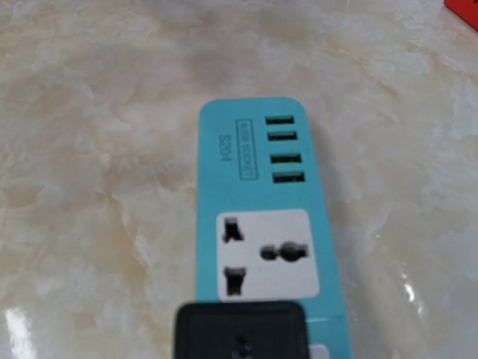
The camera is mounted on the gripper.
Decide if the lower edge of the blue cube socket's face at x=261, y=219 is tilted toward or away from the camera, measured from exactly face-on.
toward

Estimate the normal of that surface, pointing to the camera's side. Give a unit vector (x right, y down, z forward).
x=-0.03, y=-0.58, z=-0.82

